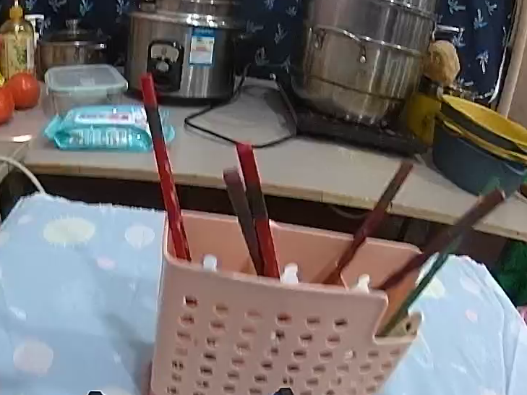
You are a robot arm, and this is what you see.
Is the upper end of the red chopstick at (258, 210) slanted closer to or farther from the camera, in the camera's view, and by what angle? 34° closer to the camera
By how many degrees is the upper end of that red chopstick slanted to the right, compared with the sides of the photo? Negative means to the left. -13
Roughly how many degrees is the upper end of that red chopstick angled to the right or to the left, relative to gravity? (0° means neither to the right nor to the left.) 21° to the left
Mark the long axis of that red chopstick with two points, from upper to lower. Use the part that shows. (242, 142) and (273, 279)
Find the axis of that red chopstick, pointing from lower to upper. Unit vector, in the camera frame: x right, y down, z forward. [-0.17, -0.83, -0.53]
